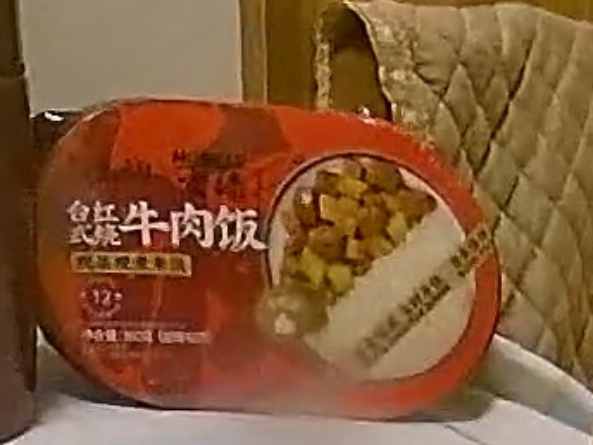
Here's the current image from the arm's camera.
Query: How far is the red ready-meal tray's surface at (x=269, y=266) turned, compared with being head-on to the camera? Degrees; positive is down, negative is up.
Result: -5
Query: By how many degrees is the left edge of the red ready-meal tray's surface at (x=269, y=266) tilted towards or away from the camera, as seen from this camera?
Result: 16° towards
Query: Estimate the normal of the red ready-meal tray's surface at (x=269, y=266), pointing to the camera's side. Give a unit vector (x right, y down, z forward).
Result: (0.29, -0.11, -0.95)
